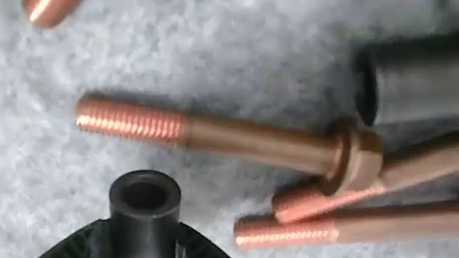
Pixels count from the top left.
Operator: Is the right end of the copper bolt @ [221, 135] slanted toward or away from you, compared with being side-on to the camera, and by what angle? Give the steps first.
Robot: Ends: right [381, 165]; left [76, 108]
Axis, left to right (right, down, forward): x=0.97, y=0.19, z=0.15
Result: 9 deg away.
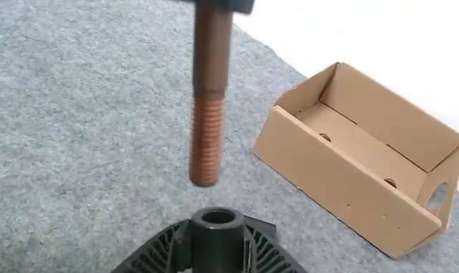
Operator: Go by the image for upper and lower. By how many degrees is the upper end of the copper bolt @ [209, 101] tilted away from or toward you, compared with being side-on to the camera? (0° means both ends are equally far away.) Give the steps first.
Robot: Ends: upper [214, 5]; lower [205, 186]
Axis, lower to upper (right, down, forward): x=0.09, y=-0.80, z=-0.59
Result: 33 deg toward.
